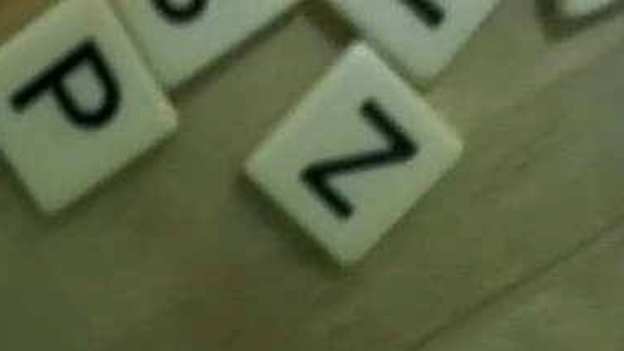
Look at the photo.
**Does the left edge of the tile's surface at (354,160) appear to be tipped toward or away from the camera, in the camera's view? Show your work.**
Normal (right, down, forward): (0.25, 0.20, -0.95)
Result: Toward.

